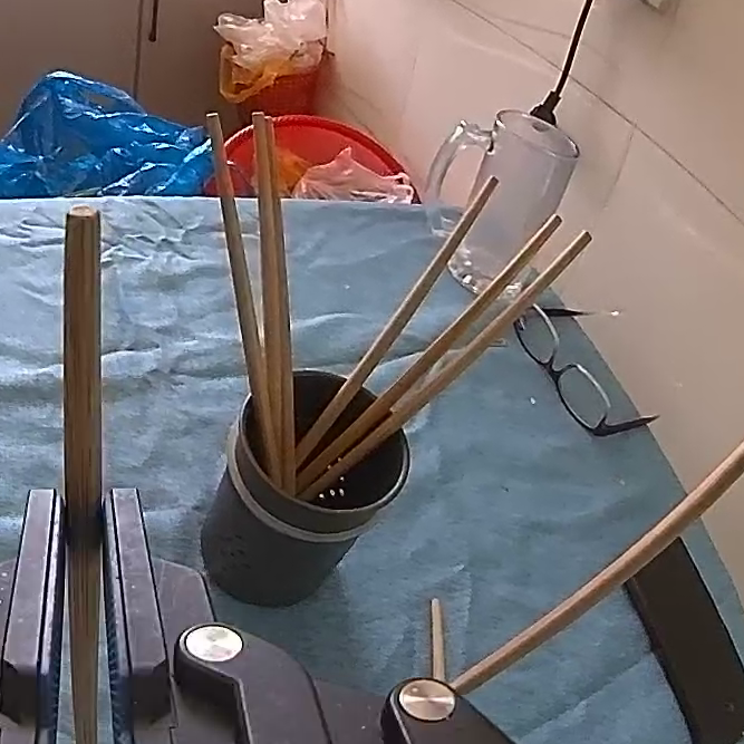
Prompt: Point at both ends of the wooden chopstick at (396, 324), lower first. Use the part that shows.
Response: (289, 466) and (493, 177)

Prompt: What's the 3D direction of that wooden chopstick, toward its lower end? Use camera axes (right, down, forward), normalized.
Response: (-0.60, 0.79, 0.11)

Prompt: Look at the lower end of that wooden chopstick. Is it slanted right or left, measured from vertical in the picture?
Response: left

